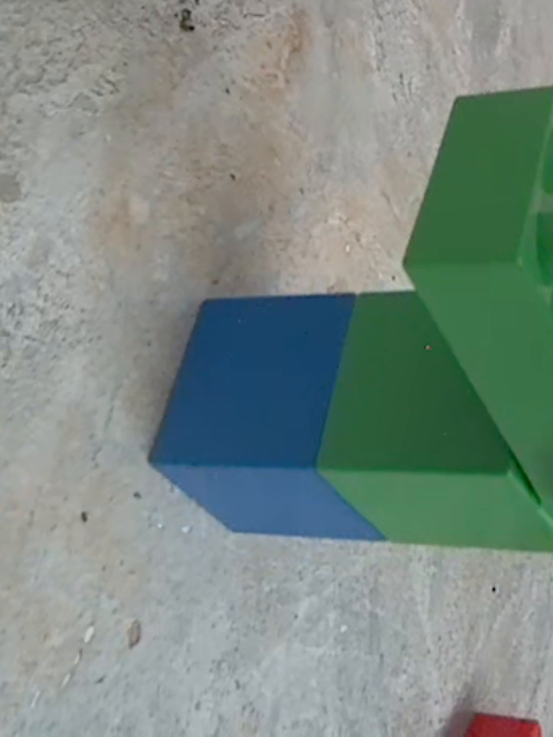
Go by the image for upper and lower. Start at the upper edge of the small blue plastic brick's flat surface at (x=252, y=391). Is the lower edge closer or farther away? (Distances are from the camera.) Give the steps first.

Normal (right, down, forward): (-0.51, -0.43, -0.75)
Result: closer

